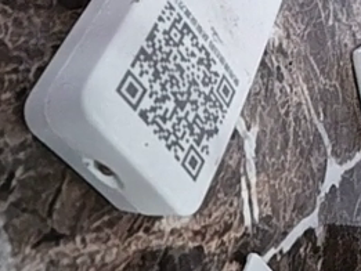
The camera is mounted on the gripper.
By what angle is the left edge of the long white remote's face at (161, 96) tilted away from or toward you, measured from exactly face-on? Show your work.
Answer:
Normal (right, down, forward): (0.75, -0.06, -0.65)
Result: toward me by 47 degrees
